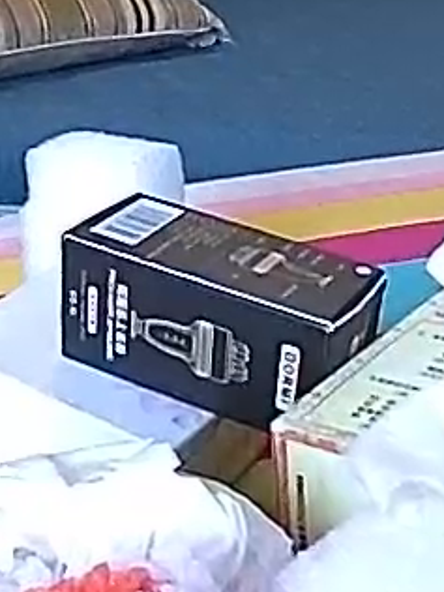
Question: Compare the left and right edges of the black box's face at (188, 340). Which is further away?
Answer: the left edge

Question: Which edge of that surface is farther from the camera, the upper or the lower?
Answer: the lower edge

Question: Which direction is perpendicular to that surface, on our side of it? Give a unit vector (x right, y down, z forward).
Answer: [-0.49, 0.34, -0.80]

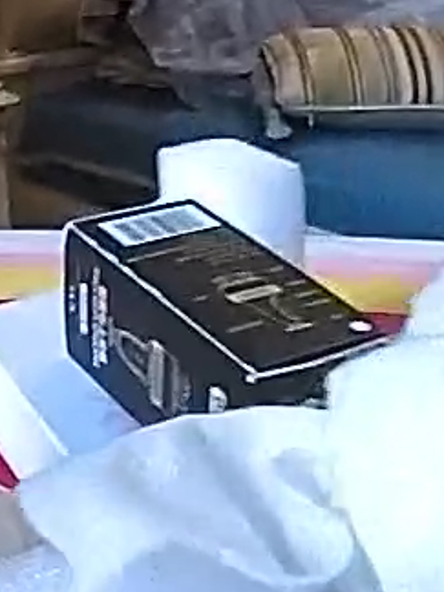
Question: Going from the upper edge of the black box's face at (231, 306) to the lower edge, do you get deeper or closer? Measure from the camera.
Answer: closer

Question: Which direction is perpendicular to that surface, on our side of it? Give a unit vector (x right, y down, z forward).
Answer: [0.05, -0.89, -0.46]

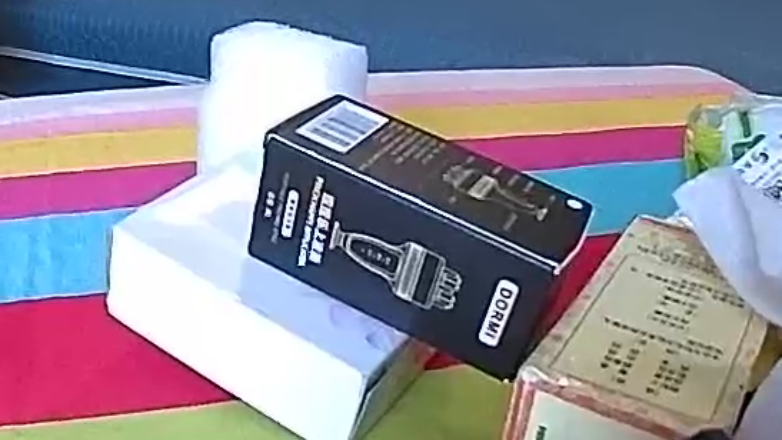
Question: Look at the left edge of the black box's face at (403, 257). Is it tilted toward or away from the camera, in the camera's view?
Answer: away

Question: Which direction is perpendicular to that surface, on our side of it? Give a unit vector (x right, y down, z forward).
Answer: [-0.40, 0.32, -0.86]

